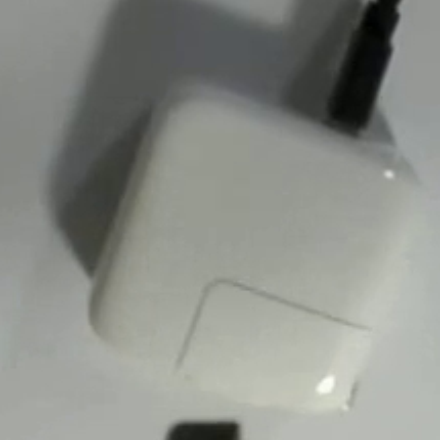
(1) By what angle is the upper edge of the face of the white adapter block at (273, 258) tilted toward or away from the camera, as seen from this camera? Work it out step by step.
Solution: Normal (right, down, forward): x=-0.07, y=0.11, z=-0.99
Result: Toward by 8°
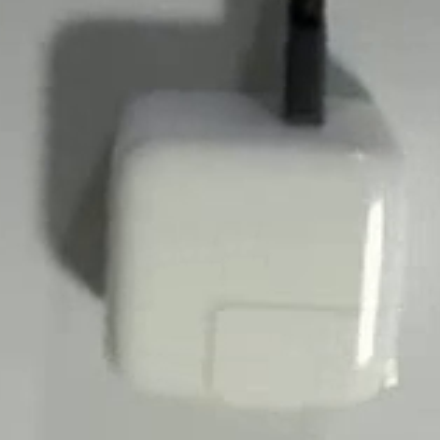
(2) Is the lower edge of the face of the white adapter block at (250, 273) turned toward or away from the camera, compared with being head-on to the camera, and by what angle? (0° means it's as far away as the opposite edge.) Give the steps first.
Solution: Normal (right, down, forward): x=-0.09, y=0.34, z=-0.94
Result: Away by 21°
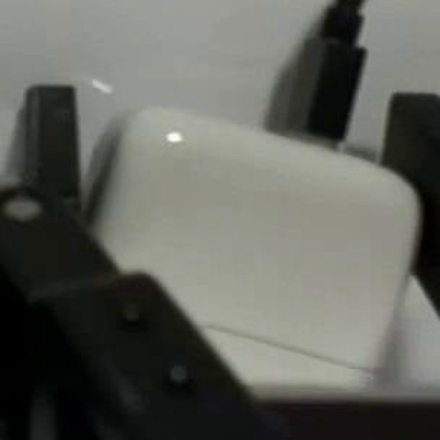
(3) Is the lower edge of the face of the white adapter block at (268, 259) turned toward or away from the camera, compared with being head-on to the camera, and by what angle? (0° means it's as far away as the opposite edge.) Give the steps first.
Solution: Normal (right, down, forward): x=0.25, y=0.14, z=-0.96
Result: Away by 10°
